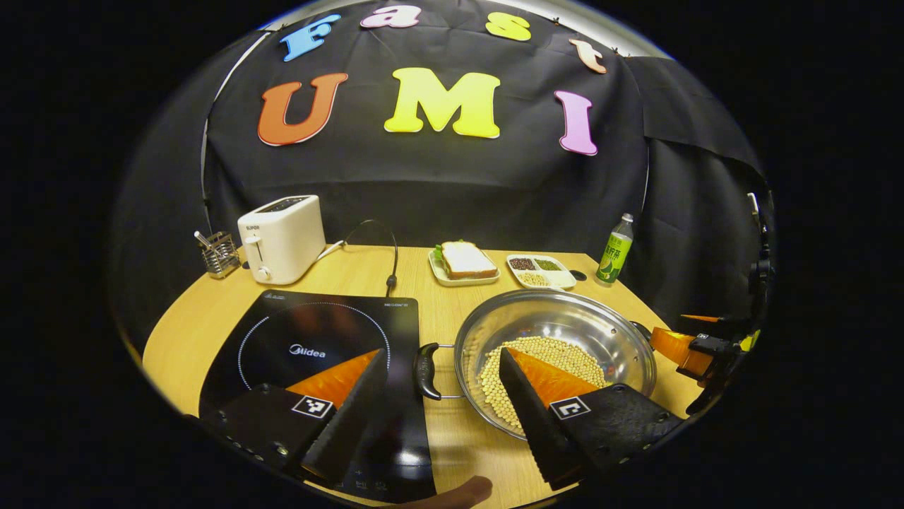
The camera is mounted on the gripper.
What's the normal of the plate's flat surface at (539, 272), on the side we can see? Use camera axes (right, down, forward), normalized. (0.05, -0.89, -0.45)
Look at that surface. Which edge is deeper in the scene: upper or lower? upper
